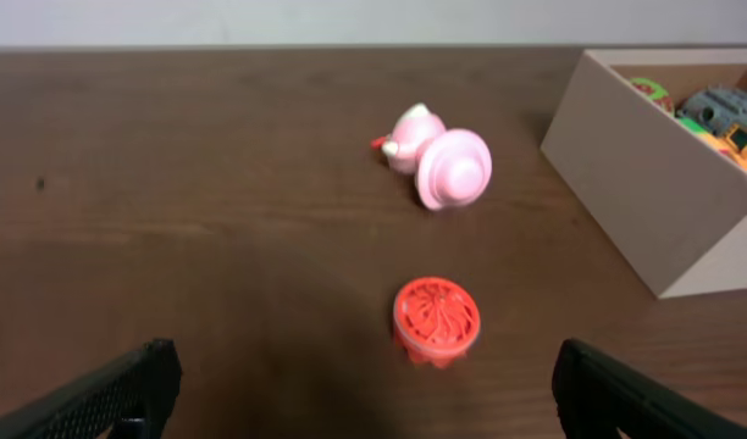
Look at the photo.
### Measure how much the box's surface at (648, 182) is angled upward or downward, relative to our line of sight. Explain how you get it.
Normal (right, down, forward): x=-0.98, y=0.13, z=-0.17
Result: 8° downward.

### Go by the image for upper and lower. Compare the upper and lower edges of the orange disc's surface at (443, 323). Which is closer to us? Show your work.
Normal (right, down, forward): x=0.07, y=-0.67, z=-0.74
Result: The lower edge.

